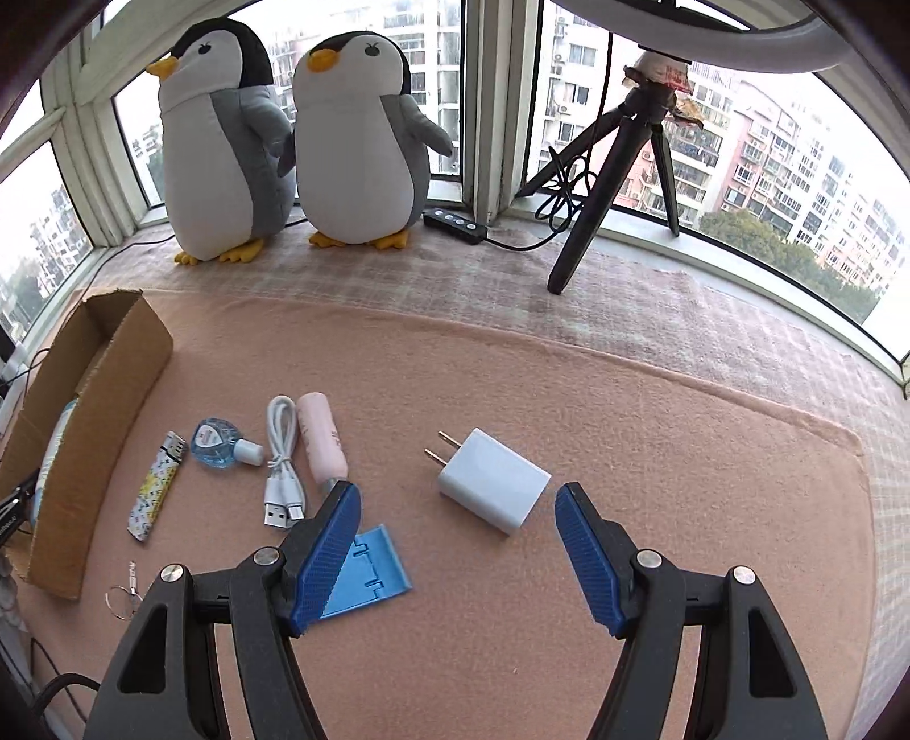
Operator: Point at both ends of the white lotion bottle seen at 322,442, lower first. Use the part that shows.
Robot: 337,490 and 308,393
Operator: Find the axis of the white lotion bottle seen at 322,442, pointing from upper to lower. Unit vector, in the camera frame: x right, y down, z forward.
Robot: (0.41, 0.78, -0.47)
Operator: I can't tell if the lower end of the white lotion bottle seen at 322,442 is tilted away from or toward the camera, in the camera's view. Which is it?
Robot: Toward the camera.
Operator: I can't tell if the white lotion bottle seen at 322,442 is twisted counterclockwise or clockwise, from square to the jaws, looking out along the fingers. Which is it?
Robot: Counterclockwise.
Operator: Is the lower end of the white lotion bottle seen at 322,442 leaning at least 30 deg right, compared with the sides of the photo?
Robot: No.
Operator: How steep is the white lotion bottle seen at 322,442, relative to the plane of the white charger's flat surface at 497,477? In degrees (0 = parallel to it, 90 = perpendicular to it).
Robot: 4 deg.
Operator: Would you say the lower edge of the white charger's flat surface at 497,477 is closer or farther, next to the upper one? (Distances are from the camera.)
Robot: Closer.
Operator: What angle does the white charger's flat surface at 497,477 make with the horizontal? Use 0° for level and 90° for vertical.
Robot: 1 deg.
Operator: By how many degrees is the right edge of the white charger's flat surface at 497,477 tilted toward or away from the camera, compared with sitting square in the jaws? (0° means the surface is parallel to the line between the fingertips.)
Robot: 1 deg away from the camera.
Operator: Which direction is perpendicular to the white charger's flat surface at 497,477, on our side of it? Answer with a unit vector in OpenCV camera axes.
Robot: (0.01, -0.59, -0.81)
